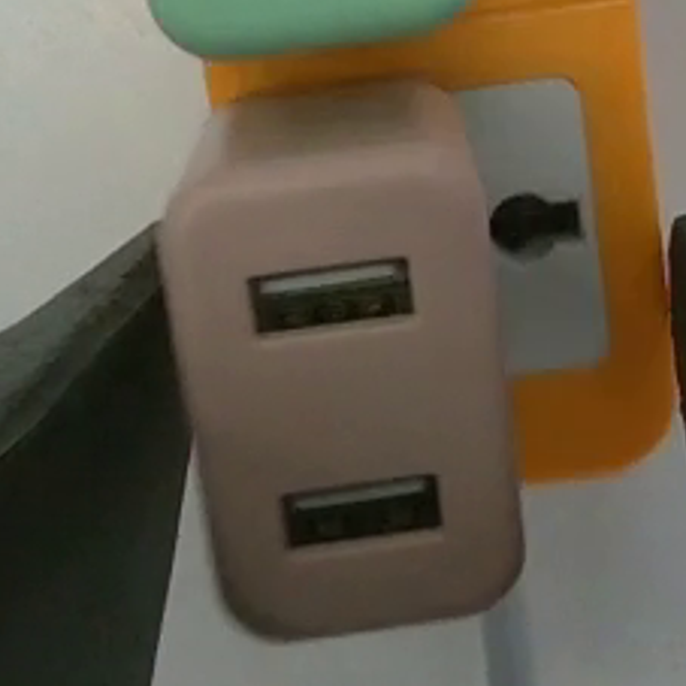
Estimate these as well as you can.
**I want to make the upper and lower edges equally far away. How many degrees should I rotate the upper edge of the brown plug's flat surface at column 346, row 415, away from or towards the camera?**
turn it away from the camera by 20°

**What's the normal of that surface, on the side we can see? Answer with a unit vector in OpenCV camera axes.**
(0.02, 0.29, -0.96)

